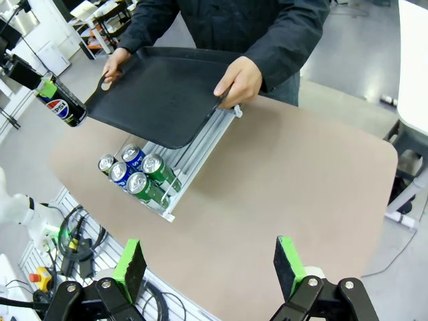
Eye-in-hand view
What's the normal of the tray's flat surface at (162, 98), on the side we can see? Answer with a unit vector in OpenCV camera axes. (-0.26, -0.53, -0.80)
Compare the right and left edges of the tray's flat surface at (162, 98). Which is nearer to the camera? the right edge
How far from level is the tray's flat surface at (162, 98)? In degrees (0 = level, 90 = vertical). 2°
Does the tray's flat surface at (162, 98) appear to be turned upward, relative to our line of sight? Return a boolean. true
